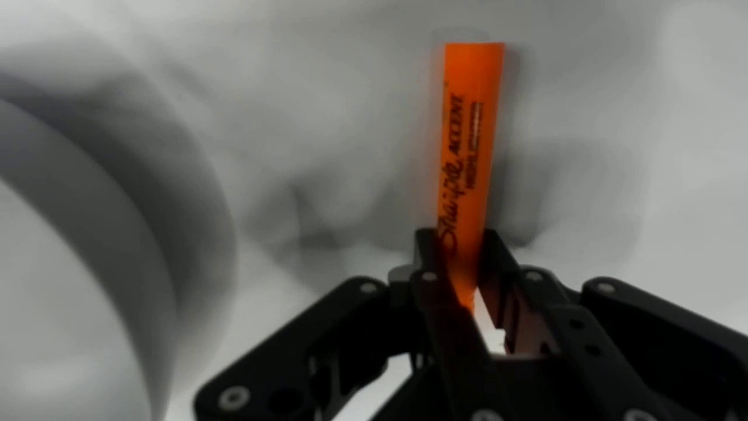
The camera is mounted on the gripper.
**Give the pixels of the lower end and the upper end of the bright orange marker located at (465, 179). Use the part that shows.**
(455, 309) and (475, 43)

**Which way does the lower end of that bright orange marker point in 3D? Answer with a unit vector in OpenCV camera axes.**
[0.01, 0.92, 0.38]

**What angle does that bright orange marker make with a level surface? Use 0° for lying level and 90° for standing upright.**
1 degree

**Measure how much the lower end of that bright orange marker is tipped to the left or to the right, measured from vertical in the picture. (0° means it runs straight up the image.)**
left by 4 degrees

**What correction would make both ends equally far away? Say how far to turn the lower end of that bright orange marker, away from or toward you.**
turn it toward me by 20 degrees

